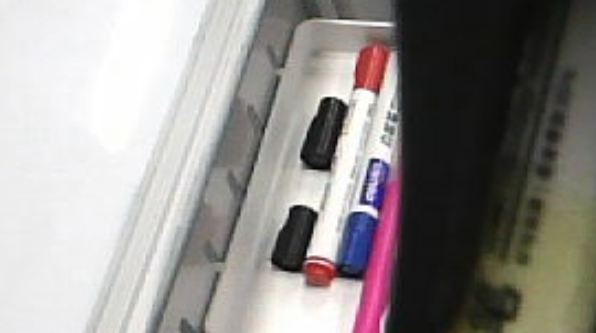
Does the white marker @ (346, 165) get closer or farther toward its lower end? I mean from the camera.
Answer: closer
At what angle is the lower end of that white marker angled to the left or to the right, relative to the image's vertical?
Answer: 15 degrees left
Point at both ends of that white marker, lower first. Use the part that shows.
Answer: (315, 285) and (378, 44)
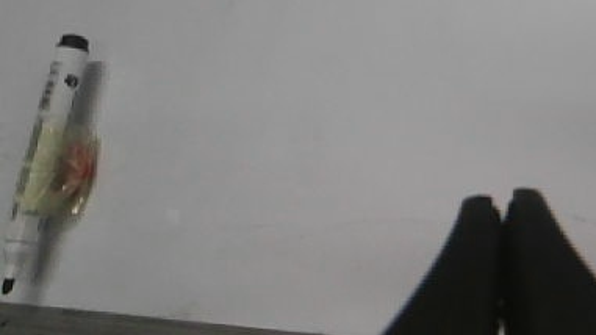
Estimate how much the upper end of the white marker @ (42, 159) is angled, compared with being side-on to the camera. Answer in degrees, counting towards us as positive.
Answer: -3
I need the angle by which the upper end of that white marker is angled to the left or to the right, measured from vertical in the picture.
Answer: 14 degrees right
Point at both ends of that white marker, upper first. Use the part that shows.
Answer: (74, 35) and (8, 293)
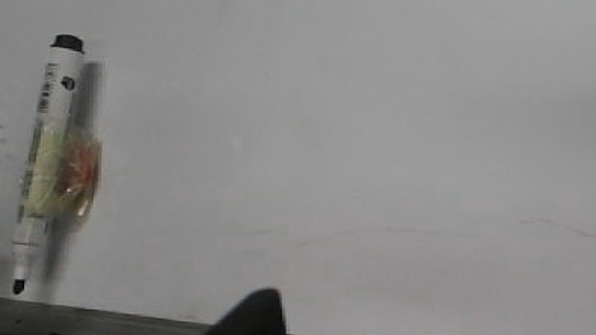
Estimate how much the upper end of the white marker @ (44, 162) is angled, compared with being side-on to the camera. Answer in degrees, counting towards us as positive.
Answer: -4
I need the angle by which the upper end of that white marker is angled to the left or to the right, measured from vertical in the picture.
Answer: 11 degrees right
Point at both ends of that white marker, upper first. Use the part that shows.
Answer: (69, 35) and (19, 293)
